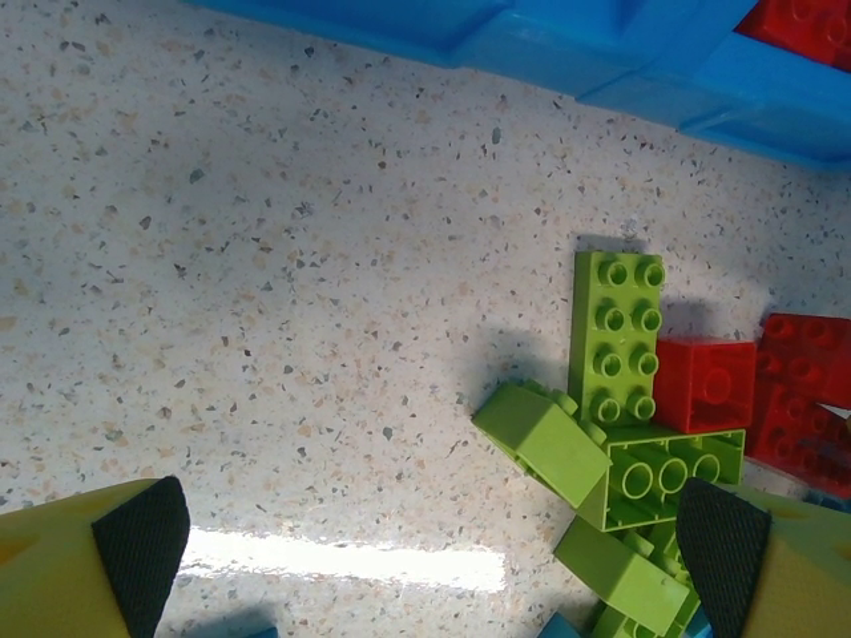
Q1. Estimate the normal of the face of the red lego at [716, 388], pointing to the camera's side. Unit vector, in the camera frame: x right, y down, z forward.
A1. x=0.27, y=0.09, z=-0.96

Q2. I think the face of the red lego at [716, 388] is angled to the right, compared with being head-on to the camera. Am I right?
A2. Yes.

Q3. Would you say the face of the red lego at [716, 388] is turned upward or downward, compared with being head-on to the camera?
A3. Downward.

